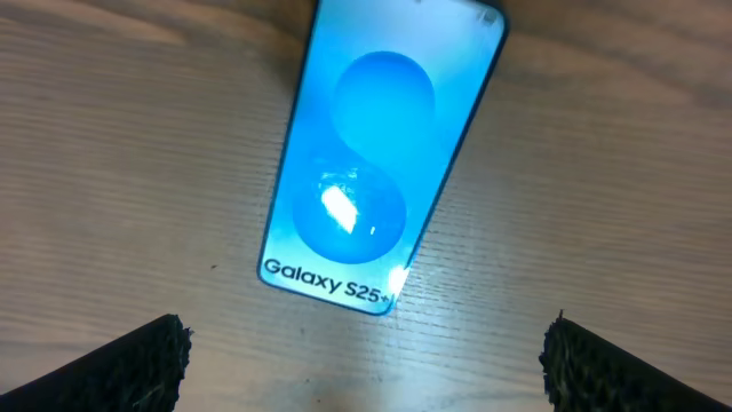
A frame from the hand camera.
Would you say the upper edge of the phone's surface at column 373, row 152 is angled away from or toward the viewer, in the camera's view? Toward.
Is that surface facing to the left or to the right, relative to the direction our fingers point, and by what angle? Left by 3°.
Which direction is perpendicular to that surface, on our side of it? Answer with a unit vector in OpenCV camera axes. x=-0.06, y=0.40, z=-0.91
